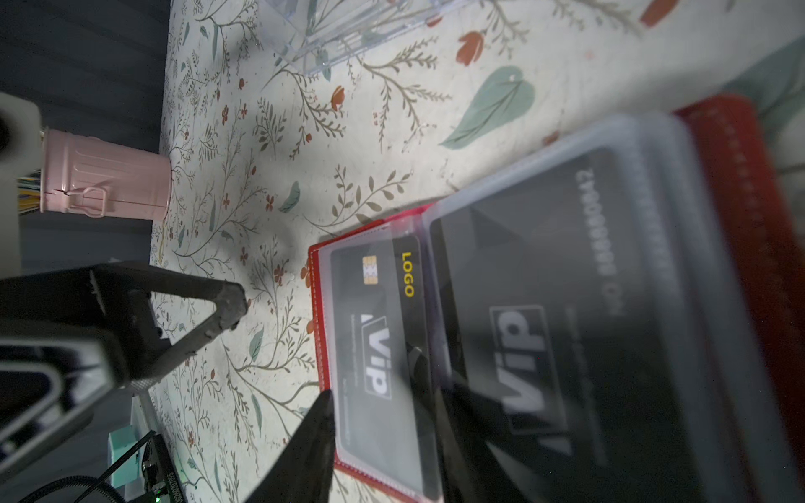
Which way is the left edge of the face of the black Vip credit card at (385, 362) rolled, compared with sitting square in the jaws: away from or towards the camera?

Away

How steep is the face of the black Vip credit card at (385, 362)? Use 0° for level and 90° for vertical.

3°

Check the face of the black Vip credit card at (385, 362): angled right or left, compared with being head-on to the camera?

Left

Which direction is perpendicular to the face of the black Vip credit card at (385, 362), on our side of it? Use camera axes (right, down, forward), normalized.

[-0.65, -0.05, -0.75]

